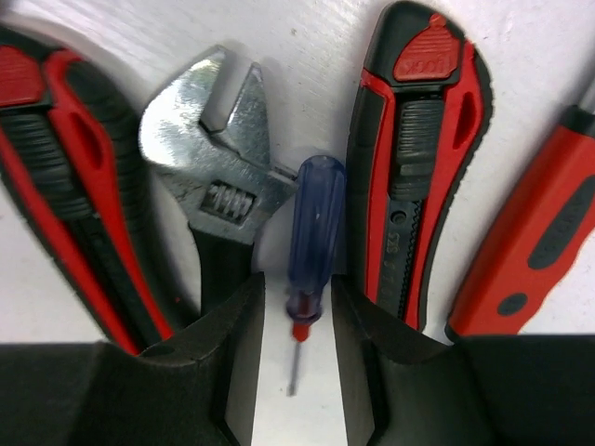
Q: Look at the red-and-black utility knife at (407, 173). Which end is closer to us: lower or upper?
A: upper
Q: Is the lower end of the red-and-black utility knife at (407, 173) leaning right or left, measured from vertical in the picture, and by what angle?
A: left by 11 degrees
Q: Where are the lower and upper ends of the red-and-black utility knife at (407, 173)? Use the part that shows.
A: (378, 320) and (440, 2)
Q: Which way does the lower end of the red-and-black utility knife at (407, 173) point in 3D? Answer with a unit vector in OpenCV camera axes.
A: x=-0.01, y=0.83, z=0.55
